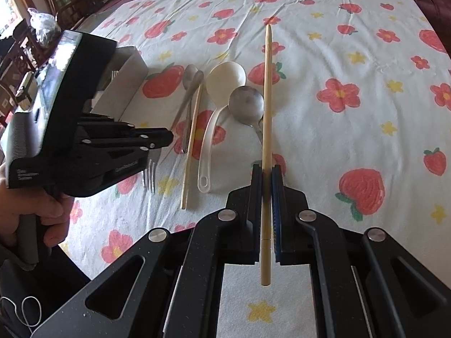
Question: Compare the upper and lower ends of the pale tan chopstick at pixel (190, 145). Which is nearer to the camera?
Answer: lower

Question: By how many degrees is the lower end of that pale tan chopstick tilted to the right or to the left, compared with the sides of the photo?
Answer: left by 8 degrees

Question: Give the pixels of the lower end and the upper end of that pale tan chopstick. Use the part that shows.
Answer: (183, 209) and (201, 82)

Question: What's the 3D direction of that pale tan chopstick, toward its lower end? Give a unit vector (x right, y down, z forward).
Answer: x=-0.04, y=0.91, z=-0.41

